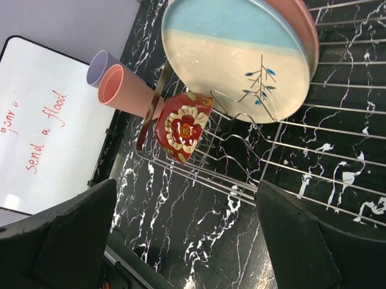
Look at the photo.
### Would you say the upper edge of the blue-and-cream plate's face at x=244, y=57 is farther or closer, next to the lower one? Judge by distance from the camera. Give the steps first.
Normal (right, down, forward): [-0.54, 0.77, -0.34]
Result: closer

